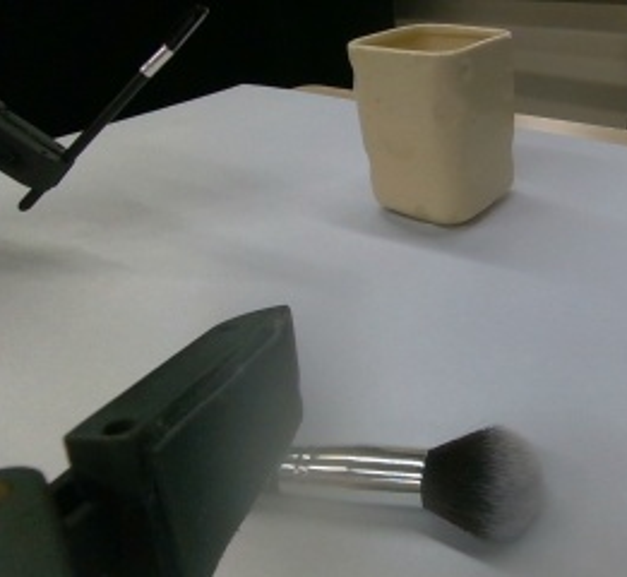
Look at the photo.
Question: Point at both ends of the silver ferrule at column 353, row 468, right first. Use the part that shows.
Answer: column 422, row 471 and column 280, row 463

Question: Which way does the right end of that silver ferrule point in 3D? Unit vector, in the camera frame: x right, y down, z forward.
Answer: x=0.85, y=-0.02, z=-0.53

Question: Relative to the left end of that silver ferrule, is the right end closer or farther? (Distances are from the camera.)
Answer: closer

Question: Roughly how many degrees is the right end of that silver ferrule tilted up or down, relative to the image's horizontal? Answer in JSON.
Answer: {"direction": "down", "degrees": 3}

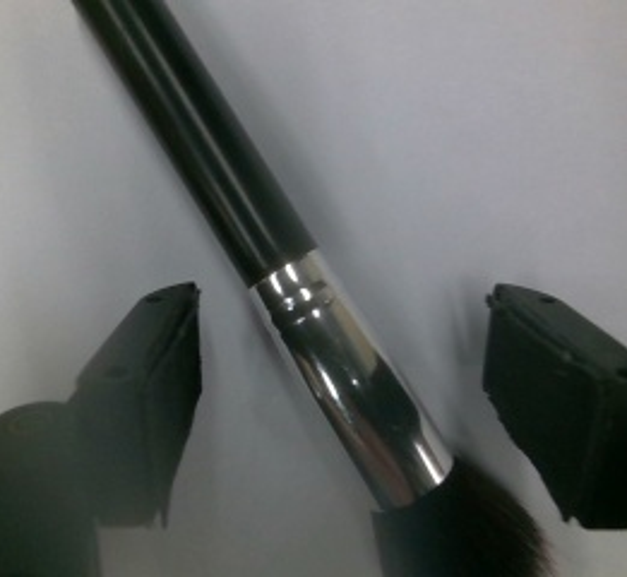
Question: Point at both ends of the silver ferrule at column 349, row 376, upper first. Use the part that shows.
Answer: column 281, row 267 and column 423, row 494

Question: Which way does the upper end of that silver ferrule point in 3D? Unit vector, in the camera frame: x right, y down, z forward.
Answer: x=-0.53, y=-0.85, z=0.02

